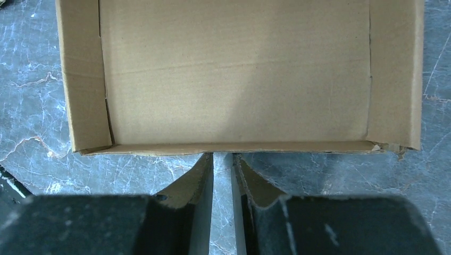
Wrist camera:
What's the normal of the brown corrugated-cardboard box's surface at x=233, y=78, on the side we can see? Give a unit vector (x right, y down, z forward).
(-0.24, 0.00, -0.97)
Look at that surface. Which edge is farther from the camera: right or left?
Left.
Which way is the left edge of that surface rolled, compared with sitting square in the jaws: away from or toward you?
Away.
